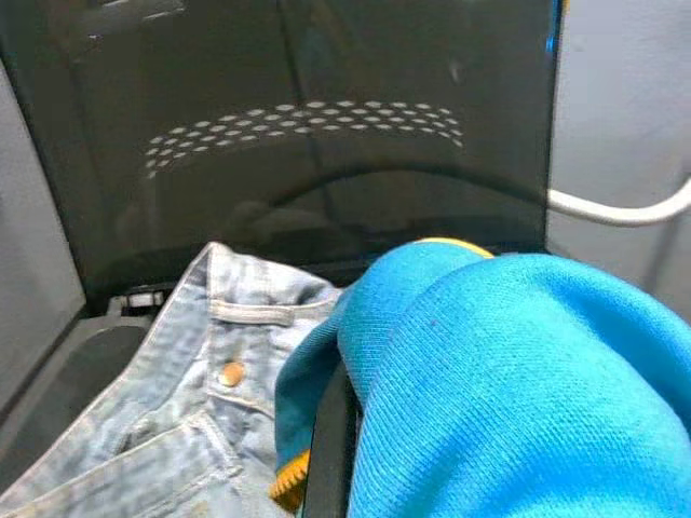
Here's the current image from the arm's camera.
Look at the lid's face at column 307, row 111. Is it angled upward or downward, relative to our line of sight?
Down
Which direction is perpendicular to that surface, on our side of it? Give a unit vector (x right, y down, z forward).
[0.09, 0.51, -0.86]
